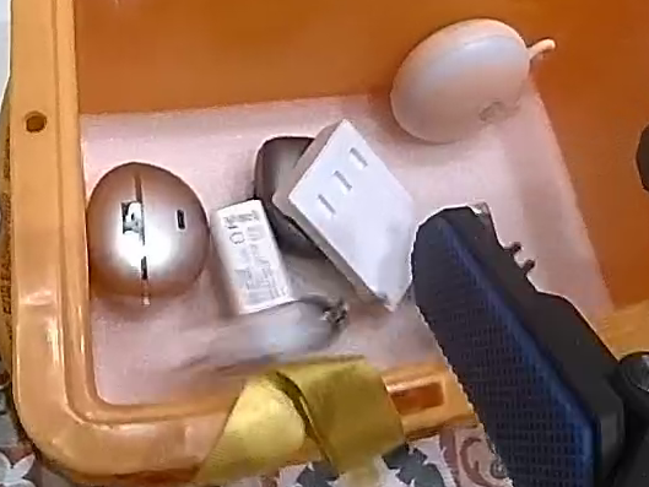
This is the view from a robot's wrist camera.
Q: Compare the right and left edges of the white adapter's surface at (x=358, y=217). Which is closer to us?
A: left
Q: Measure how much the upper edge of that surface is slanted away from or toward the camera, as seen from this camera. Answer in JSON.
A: {"direction": "away", "degrees": 7}
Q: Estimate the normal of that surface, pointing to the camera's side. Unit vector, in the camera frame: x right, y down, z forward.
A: (0.61, -0.06, -0.79)
